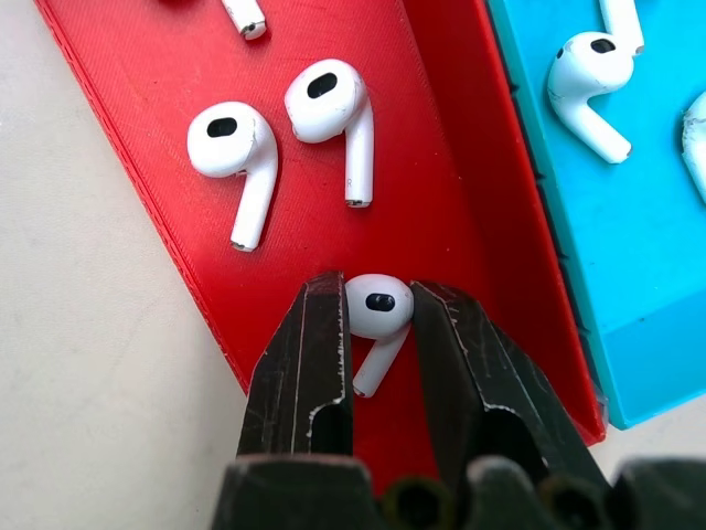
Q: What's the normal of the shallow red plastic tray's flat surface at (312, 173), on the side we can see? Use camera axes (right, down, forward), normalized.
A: (0.12, 0.21, -0.97)
